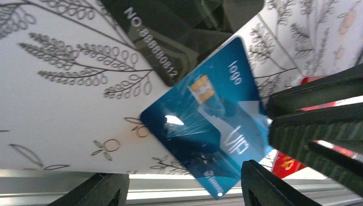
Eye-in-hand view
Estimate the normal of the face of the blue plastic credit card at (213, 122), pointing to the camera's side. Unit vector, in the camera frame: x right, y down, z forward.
x=0.44, y=0.38, z=-0.81
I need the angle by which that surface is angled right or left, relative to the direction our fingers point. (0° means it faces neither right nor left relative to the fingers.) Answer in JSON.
{"direction": "right", "degrees": 27}
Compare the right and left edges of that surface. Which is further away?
right
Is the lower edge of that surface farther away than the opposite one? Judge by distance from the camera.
yes
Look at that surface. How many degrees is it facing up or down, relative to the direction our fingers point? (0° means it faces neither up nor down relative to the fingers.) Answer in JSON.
{"direction": "down", "degrees": 1}
